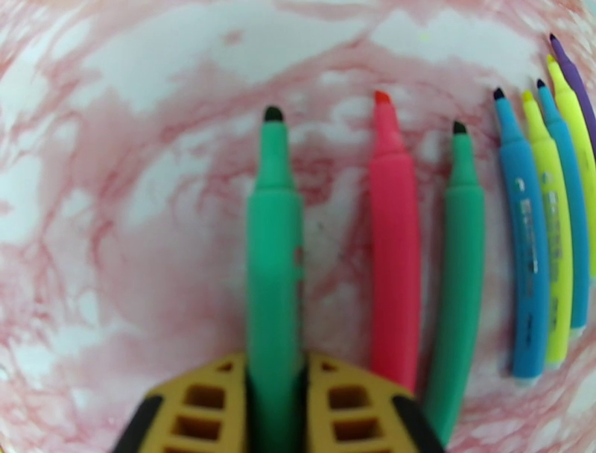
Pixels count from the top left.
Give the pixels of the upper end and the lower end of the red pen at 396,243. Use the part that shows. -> 381,90 and 390,393
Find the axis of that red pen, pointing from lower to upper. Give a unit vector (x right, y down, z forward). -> x=-0.01, y=-0.99, z=0.11
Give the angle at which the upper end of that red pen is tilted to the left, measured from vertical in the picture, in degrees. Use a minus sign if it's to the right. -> 2
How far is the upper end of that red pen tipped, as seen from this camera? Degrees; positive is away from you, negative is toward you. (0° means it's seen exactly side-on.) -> 3
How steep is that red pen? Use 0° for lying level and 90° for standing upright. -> 1°
